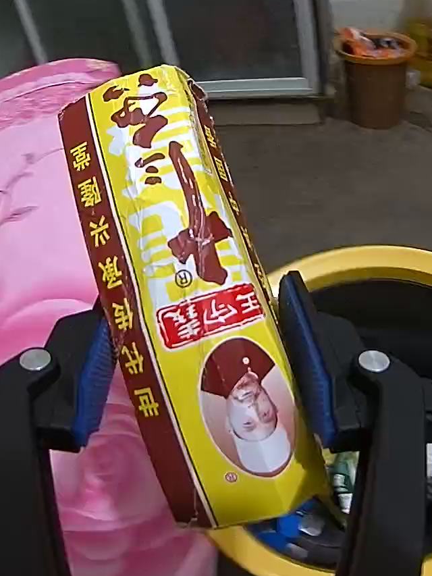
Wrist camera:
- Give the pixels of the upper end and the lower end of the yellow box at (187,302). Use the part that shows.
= (129,73) and (254,523)
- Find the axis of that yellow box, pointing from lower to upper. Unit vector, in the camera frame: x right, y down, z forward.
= (-0.27, -0.95, 0.12)
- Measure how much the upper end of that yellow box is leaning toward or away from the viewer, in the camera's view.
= Away from the viewer by 8°
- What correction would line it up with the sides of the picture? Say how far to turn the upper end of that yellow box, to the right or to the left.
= Turn it to the right by 15°
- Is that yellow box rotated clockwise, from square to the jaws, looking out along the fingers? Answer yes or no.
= No
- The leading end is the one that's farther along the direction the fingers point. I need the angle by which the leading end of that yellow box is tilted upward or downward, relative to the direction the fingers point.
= Upward by 52°
